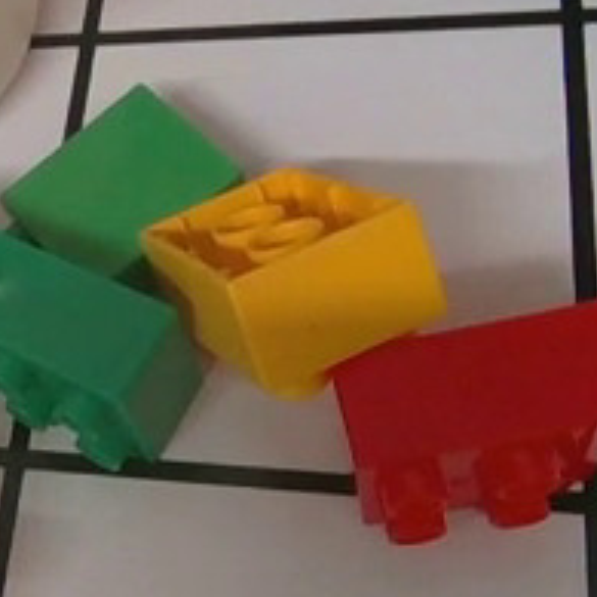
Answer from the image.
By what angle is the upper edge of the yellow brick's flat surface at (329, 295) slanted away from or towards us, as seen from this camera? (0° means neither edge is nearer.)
10° towards
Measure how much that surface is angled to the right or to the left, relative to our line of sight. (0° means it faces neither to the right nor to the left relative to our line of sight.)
22° right
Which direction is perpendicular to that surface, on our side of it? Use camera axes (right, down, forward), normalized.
(0.34, 0.17, -0.92)
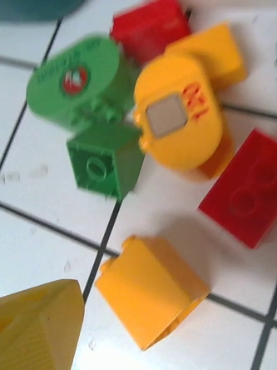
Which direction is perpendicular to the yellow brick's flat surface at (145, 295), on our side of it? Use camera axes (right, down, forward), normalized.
(-0.44, -0.18, -0.88)
